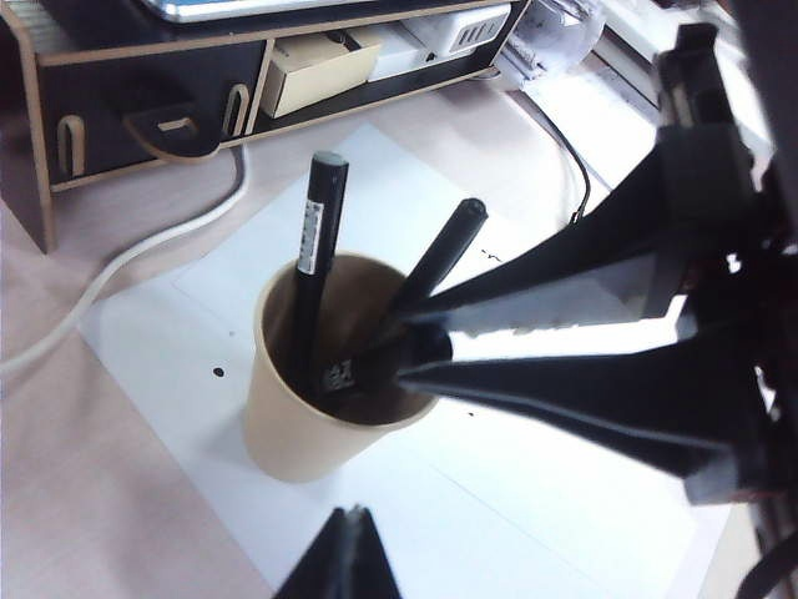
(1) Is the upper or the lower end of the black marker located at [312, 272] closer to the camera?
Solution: upper
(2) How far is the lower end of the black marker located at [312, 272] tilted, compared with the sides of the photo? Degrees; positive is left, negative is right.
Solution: 9
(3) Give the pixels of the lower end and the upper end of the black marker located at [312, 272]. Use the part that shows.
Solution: [293, 391] and [330, 152]
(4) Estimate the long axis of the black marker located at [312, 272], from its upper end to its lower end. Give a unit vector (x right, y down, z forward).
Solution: [-0.21, 0.85, 0.49]
